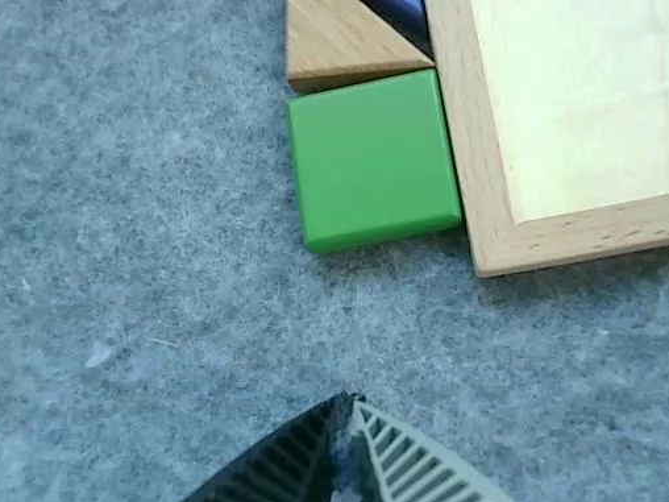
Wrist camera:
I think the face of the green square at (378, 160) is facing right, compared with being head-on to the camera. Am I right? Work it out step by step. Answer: Normal (right, down, forward): [-0.21, -0.21, -0.96]
Result: No.
